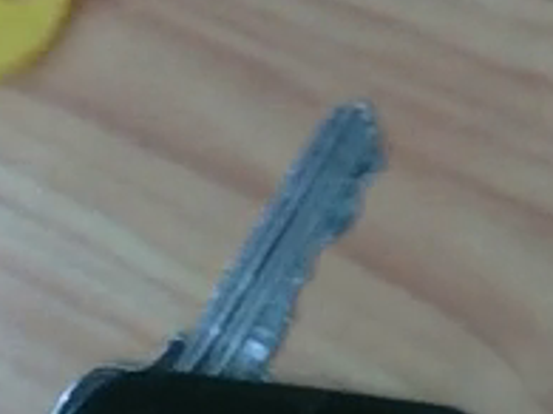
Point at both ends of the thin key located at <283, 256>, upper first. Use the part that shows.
<371, 107> and <203, 392>
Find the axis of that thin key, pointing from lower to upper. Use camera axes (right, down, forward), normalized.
(0.48, -0.87, 0.08)
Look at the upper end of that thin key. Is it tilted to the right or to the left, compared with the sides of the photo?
to the right
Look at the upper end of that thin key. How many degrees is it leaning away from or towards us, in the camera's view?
away from us by 3 degrees
